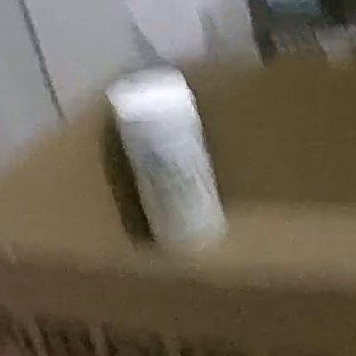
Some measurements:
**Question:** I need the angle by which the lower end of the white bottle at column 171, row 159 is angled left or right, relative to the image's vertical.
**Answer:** Right by 15 degrees.

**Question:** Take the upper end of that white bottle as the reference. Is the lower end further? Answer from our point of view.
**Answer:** Yep.

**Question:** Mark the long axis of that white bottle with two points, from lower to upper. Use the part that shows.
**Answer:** column 195, row 248 and column 148, row 69

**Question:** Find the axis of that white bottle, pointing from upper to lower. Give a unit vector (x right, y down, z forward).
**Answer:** (0.24, 0.92, 0.32)

